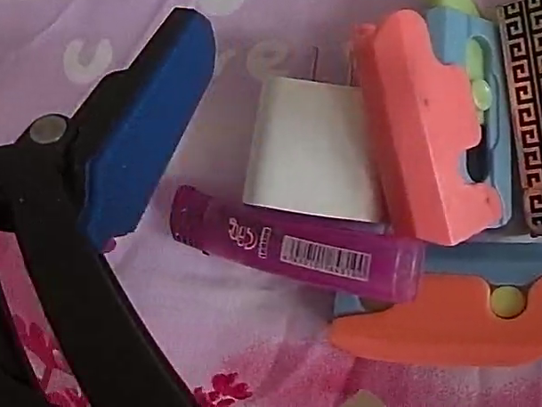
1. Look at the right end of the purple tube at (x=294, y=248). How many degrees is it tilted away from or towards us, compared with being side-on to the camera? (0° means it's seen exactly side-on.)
towards us by 27 degrees
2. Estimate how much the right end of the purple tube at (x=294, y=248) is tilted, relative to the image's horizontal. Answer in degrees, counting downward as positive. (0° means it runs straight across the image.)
14
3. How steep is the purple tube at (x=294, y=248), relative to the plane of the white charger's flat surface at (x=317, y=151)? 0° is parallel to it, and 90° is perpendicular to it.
19 degrees
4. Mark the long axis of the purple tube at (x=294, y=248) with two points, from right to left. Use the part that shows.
(x=423, y=272) and (x=168, y=209)
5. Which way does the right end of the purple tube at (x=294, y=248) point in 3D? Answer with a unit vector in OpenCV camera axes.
x=0.85, y=0.19, z=-0.48
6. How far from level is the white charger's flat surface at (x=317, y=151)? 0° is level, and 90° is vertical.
2 degrees
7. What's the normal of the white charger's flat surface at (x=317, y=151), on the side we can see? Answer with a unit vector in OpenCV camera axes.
x=-0.17, y=-0.04, z=-0.98
